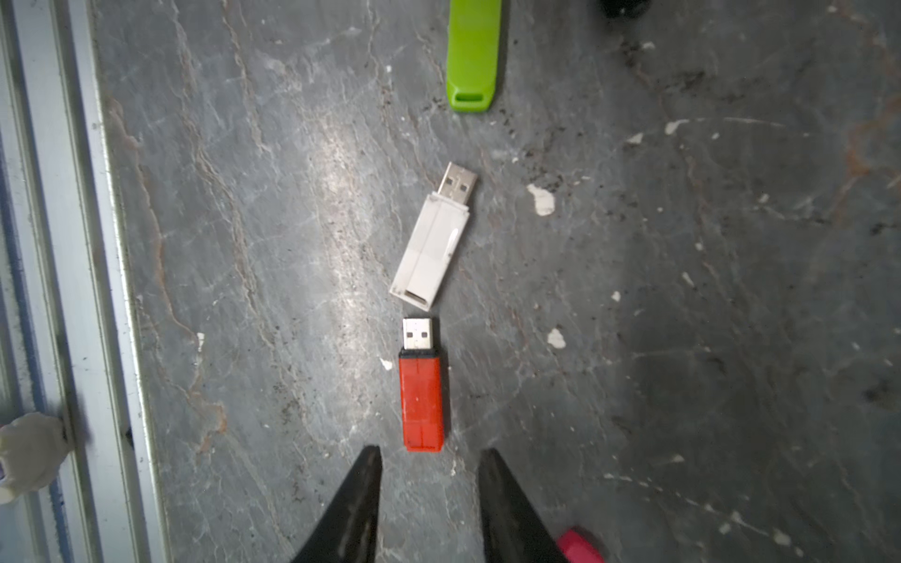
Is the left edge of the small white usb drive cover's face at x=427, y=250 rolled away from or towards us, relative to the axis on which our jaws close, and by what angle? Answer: Away from us by 4°.
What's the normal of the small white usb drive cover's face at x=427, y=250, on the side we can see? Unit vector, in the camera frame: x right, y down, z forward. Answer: [-0.03, 0.11, -0.99]
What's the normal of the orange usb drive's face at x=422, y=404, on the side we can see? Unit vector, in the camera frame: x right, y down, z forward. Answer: [-0.07, 0.07, -1.00]
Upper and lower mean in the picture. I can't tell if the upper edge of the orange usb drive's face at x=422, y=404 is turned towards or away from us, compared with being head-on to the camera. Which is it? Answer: Towards us.
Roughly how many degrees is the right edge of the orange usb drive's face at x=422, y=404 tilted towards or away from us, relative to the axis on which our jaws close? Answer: Towards us by 6°.
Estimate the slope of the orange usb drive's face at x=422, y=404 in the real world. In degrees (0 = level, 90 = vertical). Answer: 2°.
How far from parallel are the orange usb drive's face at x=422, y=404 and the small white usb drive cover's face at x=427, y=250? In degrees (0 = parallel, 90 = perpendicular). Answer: 3°.
